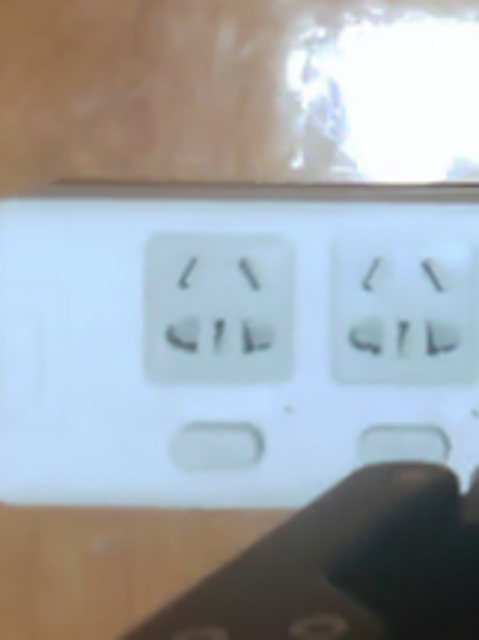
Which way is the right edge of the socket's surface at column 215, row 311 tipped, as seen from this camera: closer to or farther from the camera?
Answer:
Closer.
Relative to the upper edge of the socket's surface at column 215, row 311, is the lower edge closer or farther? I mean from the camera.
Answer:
Farther.
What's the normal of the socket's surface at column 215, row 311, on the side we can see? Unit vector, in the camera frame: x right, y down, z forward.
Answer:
[-0.24, 0.17, -0.96]
